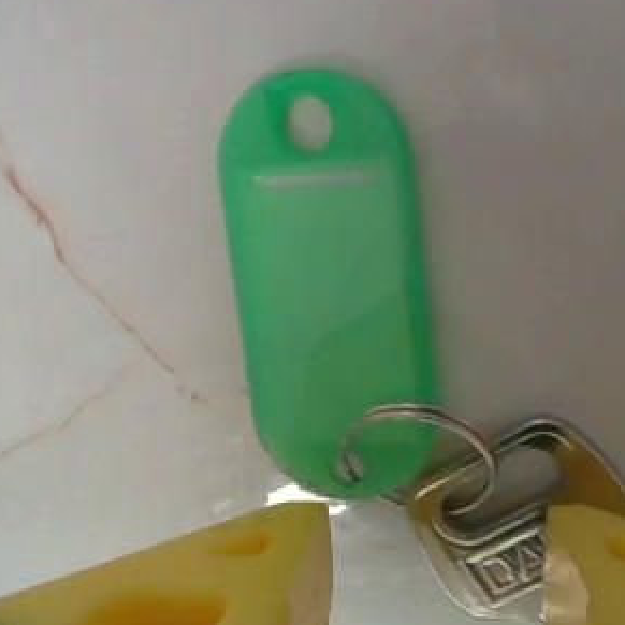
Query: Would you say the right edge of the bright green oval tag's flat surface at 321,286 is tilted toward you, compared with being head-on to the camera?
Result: Yes.
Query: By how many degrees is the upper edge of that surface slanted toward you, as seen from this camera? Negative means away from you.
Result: 19
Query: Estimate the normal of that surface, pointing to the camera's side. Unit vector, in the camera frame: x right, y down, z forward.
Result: (-0.39, 0.32, -0.86)
